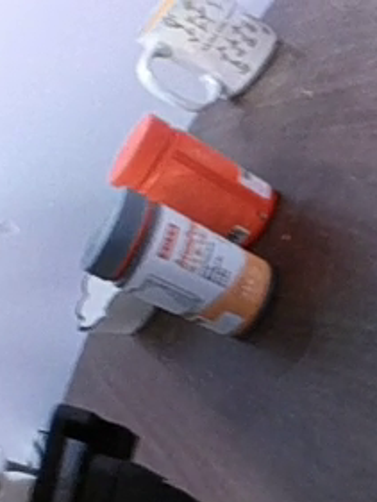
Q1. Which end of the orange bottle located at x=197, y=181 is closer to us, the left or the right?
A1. The left end

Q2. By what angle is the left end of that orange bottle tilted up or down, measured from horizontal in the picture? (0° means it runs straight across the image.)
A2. Up by 28°

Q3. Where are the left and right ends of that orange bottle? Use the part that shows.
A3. x=124, y=142 and x=269, y=221

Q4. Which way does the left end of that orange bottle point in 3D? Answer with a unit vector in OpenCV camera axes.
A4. [-0.85, -0.40, -0.33]

